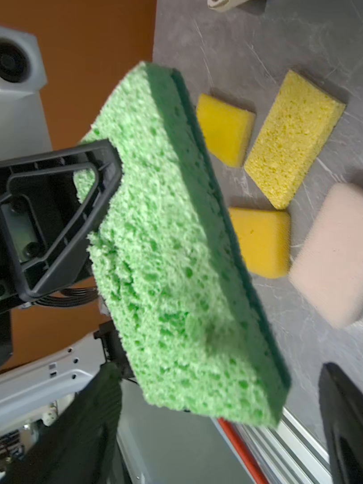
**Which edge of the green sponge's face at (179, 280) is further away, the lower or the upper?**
Lower.

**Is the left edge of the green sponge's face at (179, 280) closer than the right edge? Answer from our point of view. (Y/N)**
N

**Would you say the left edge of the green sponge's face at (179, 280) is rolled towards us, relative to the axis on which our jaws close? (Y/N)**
N

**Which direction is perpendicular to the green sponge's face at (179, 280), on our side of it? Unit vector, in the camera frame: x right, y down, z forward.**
(-0.67, 0.30, -0.68)

